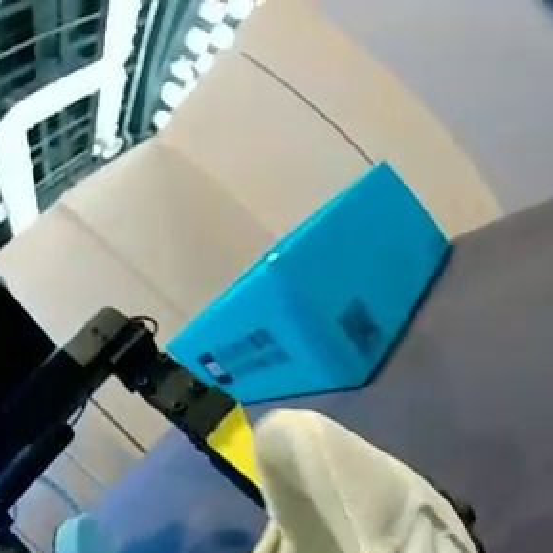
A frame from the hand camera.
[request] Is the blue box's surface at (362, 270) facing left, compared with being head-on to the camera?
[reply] No
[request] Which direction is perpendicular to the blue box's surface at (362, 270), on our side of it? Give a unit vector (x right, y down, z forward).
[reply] [0.51, -0.35, -0.79]
